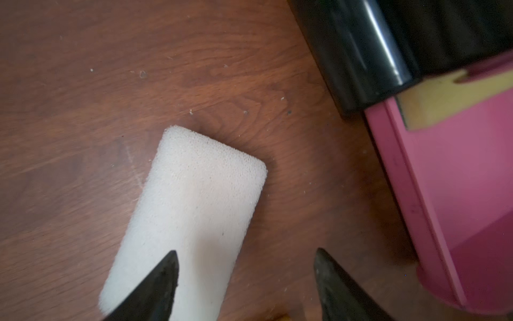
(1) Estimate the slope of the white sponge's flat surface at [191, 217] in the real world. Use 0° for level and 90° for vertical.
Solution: 3°
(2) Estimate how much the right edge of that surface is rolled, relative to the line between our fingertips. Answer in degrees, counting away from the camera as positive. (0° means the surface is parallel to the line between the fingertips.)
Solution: 6
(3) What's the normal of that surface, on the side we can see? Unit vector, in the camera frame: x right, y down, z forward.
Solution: [0.15, -0.07, -0.99]
